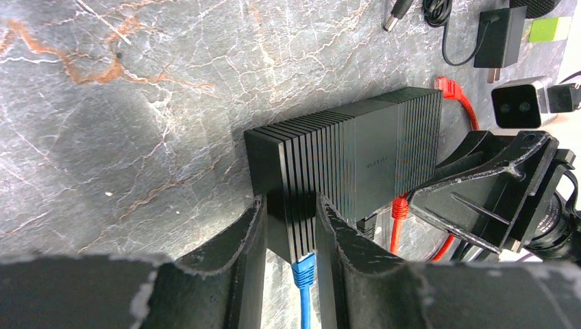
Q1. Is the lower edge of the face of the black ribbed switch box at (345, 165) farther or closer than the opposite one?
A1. Farther.

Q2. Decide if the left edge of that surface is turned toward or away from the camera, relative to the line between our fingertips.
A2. Toward the camera.

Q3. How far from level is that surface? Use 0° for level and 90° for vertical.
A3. 2 deg.

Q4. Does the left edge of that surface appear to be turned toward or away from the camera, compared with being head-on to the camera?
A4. Toward the camera.

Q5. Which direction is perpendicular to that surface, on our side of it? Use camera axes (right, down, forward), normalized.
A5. x=0.59, y=0.22, z=-0.78

